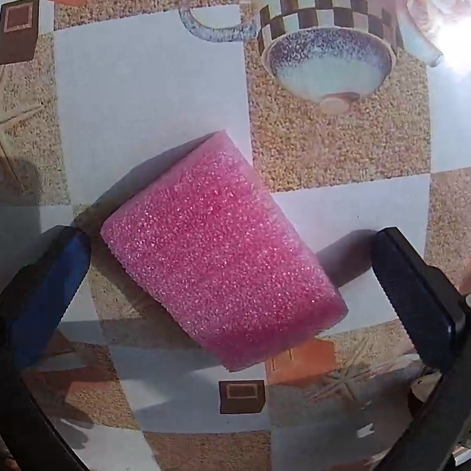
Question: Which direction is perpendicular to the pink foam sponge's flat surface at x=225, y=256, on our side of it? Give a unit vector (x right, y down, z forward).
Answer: [-0.02, 0.42, -0.91]

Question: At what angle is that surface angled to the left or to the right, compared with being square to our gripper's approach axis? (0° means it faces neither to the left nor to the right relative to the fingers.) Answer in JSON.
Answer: {"direction": "left", "degrees": 3}

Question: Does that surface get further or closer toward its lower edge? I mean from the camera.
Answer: Further

